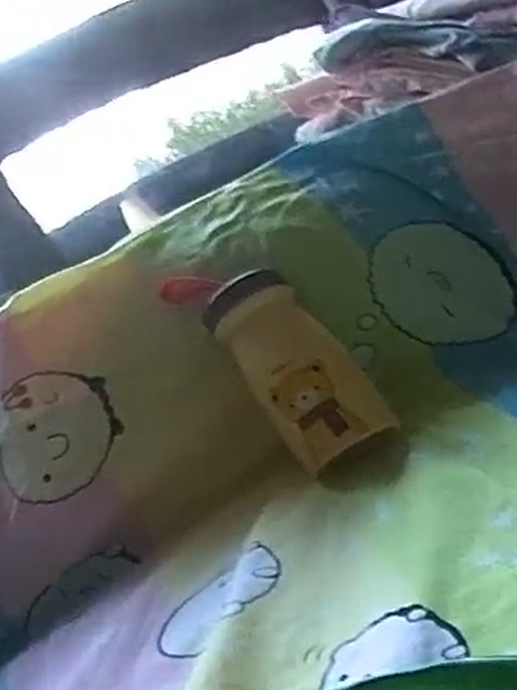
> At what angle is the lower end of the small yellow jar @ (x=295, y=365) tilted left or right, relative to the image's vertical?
38° right.
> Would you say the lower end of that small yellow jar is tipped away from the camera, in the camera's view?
No.
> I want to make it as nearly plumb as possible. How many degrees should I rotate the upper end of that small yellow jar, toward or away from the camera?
Turn it 39° toward the camera.
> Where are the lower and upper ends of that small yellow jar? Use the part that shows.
(x=359, y=451) and (x=228, y=282)
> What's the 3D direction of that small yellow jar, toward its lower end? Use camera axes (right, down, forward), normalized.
x=0.52, y=0.73, z=-0.45
